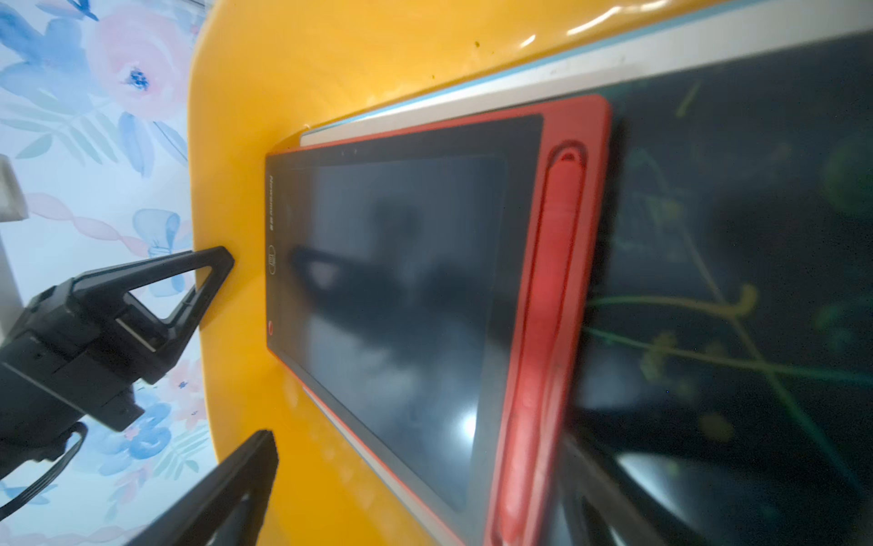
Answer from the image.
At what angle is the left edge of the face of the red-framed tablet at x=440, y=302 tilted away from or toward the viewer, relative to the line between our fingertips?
45° away.

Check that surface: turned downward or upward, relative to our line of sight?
Down.

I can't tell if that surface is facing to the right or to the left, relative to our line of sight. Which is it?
Left.

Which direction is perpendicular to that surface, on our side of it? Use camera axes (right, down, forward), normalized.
[-0.68, 0.07, -0.73]

